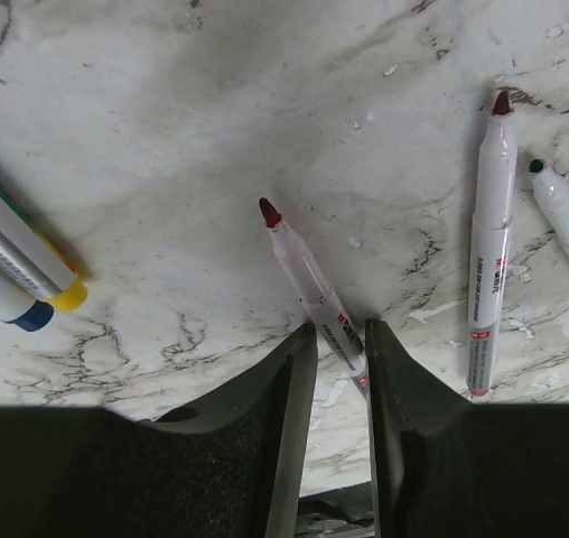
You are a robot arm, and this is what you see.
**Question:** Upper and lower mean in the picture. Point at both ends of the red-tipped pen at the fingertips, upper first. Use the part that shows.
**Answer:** (x=259, y=198) and (x=374, y=391)

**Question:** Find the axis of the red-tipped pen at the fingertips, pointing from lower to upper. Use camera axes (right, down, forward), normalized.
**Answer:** x=-0.41, y=-0.65, z=-0.64

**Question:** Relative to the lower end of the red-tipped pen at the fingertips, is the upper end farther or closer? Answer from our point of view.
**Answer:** closer

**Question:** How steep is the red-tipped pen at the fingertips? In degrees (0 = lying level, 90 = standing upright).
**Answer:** 4°

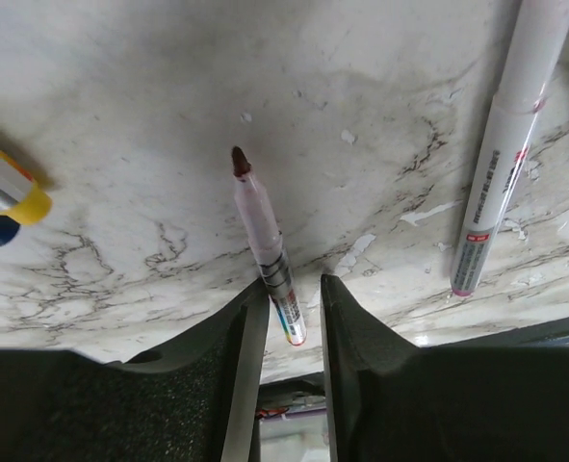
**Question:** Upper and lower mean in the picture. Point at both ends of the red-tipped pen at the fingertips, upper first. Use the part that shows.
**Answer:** (x=234, y=146) and (x=299, y=345)

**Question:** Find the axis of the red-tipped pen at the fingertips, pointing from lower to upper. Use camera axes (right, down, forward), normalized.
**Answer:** x=-0.14, y=-0.58, z=-0.80

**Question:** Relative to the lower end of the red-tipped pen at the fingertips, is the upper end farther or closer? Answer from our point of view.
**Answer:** closer

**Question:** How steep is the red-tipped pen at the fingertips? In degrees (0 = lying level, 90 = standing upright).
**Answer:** 3°

